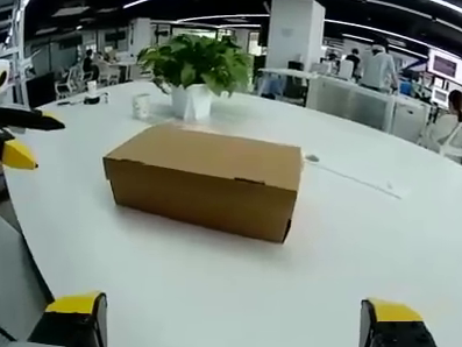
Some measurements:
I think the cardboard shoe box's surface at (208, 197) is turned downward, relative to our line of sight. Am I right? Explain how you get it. Normal (right, down, forward): [-0.27, 0.48, -0.84]
Result: yes
